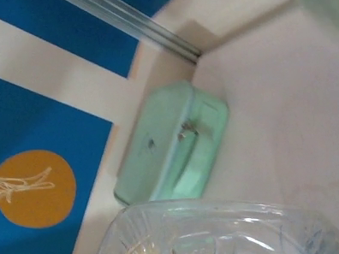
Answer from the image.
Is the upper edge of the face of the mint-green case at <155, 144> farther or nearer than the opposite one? Farther.
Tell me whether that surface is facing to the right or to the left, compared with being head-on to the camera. To the left.
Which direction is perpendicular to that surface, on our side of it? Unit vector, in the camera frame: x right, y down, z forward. x=-0.85, y=-0.36, z=-0.39
